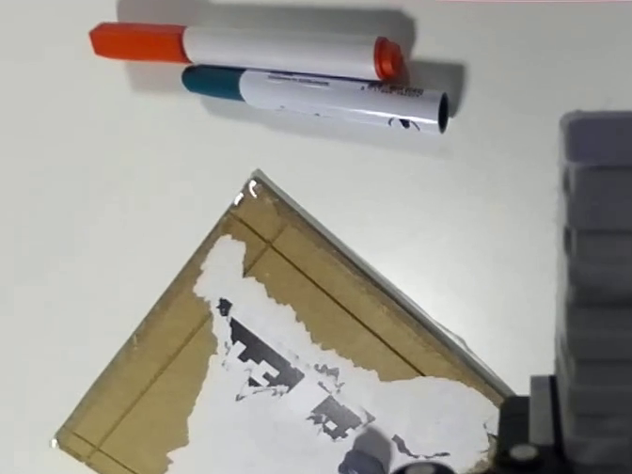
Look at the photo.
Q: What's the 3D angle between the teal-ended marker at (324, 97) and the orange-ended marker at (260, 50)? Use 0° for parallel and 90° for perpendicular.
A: 3°
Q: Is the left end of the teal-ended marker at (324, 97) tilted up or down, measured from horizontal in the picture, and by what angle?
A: Up by 8°
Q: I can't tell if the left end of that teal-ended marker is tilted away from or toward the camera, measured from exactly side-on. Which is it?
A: Away
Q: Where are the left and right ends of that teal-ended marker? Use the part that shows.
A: (181, 78) and (449, 114)
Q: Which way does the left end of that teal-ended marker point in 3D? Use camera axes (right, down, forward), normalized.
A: [-0.88, -0.13, 0.46]
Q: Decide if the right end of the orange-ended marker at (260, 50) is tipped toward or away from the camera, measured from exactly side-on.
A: Toward
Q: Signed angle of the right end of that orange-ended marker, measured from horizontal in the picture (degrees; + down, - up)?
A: 4
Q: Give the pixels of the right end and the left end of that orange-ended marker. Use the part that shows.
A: (404, 60) and (90, 38)
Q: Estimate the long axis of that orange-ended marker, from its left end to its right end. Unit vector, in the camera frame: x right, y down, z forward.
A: [0.89, 0.07, -0.45]
